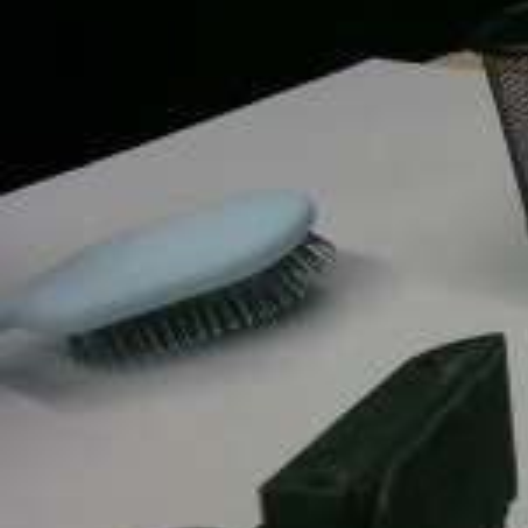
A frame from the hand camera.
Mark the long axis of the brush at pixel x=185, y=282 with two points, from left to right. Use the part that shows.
x=12, y=342 and x=325, y=232

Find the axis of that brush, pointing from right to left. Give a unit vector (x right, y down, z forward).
[-0.89, 0.39, 0.22]

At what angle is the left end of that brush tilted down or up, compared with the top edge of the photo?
Down by 19°

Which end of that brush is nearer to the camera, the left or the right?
Right

